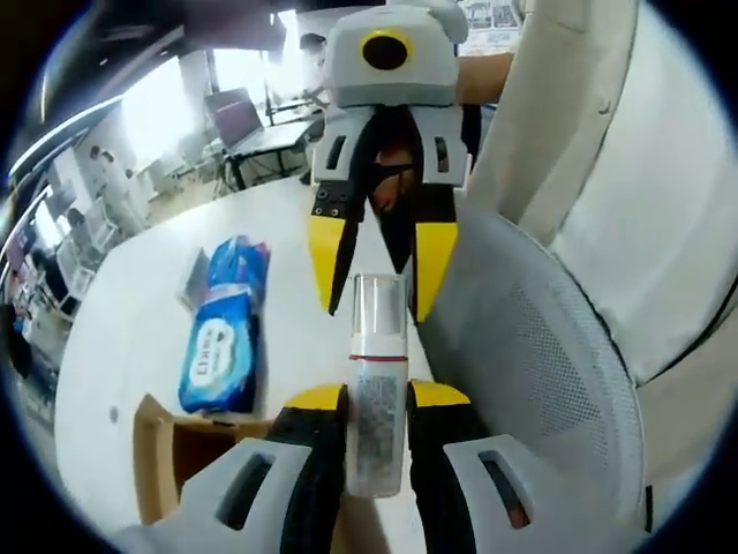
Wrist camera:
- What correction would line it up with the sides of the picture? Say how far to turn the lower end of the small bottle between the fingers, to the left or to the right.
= turn it right by 2°
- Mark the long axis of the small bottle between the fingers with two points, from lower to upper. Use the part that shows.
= (374, 496) and (381, 274)
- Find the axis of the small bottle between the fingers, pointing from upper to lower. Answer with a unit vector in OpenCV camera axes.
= x=-0.04, y=0.94, z=-0.35
